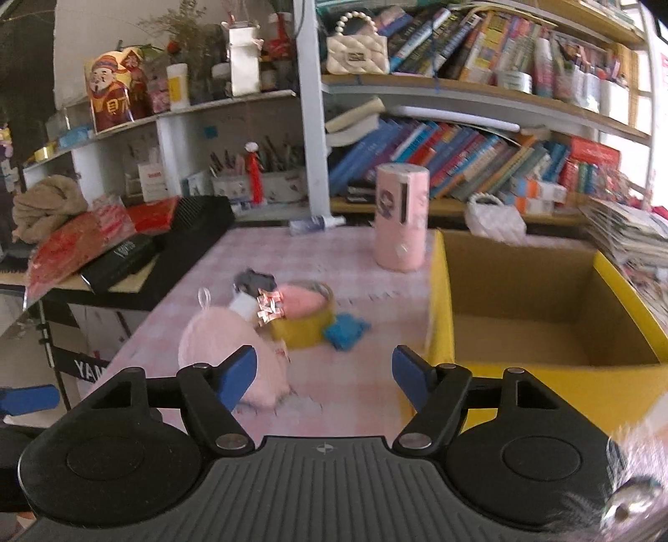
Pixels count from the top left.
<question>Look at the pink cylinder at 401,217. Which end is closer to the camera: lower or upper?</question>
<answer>upper</answer>
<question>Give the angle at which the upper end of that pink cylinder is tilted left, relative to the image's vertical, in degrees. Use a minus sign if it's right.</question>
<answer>-1</answer>
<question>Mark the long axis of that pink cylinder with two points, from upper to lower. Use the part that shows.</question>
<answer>402,164 and 400,271</answer>
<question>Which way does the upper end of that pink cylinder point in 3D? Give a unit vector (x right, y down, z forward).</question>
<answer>[-0.06, -0.87, -0.49]</answer>
